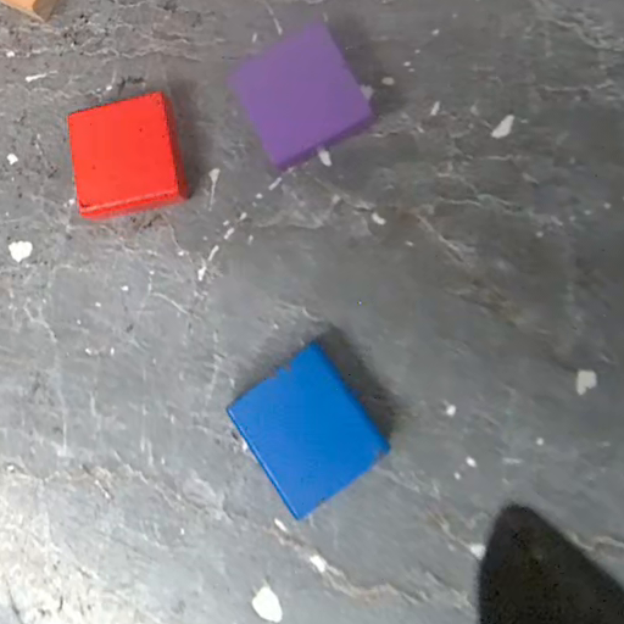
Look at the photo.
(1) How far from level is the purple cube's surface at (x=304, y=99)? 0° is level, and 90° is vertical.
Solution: 1 deg
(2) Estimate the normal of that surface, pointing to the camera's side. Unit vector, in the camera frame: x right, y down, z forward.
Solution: [-0.07, 0.01, -1.00]
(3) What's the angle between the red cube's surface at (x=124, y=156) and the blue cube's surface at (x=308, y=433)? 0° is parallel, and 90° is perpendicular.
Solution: 1 deg
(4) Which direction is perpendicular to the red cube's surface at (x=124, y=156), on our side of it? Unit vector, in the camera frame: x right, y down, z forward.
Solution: [-0.07, 0.01, -1.00]
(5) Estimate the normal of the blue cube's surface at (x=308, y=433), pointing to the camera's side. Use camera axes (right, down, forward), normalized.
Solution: [-0.05, 0.01, -1.00]
